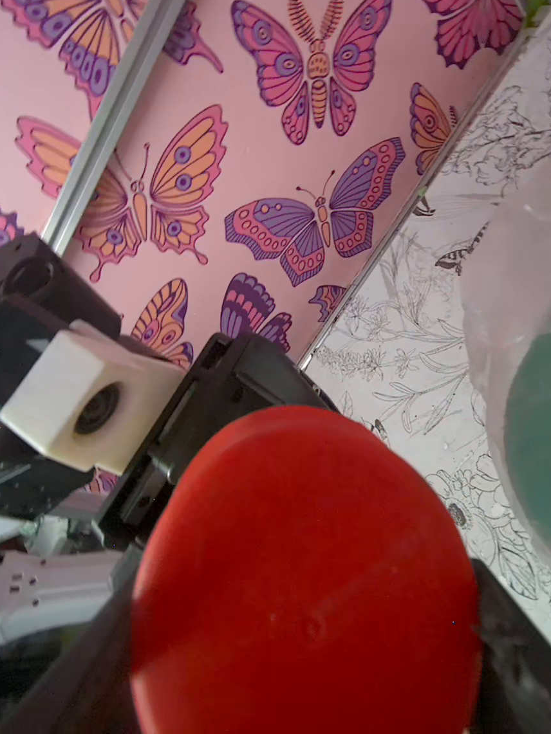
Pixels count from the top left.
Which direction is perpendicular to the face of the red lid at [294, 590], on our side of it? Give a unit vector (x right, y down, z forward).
[0.00, -0.18, -0.98]
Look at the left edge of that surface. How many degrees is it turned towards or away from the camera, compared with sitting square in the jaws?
4° towards
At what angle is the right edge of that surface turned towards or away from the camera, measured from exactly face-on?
3° away
